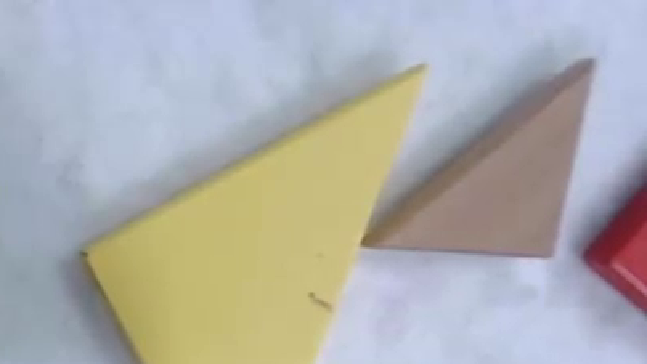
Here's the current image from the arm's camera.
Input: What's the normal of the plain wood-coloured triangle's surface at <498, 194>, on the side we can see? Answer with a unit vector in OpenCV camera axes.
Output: (0.24, 0.03, -0.97)
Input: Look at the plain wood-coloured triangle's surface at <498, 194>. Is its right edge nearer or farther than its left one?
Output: farther
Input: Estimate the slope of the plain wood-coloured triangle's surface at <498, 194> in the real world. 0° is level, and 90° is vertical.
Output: 1°
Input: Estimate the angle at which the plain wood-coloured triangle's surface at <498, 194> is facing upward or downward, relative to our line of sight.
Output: 4° downward
